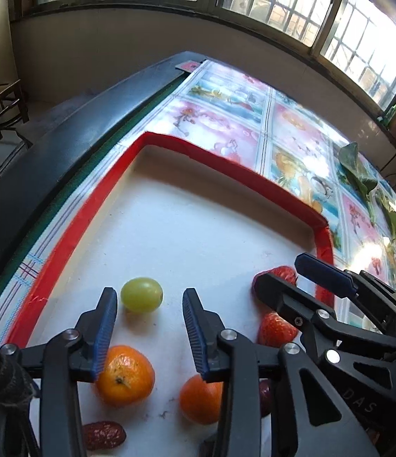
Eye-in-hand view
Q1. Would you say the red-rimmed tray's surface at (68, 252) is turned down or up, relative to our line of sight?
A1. down

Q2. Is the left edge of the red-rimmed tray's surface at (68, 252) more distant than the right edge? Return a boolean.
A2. false

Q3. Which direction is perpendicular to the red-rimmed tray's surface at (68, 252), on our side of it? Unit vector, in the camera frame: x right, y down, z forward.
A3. [0.96, 0.26, -0.11]

